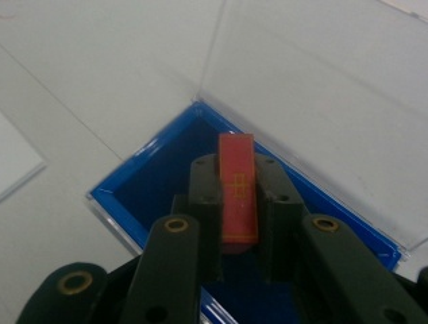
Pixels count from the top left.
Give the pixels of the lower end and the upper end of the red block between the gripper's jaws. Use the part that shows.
241,251 and 236,132
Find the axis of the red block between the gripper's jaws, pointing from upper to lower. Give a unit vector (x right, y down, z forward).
(0.00, 0.92, -0.38)
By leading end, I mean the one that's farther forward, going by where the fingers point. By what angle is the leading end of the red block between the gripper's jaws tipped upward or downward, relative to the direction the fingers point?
49 degrees upward
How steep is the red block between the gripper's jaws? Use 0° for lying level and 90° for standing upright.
4 degrees
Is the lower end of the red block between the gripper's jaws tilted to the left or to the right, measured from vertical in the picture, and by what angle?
2 degrees to the right
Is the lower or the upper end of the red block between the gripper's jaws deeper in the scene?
the upper end
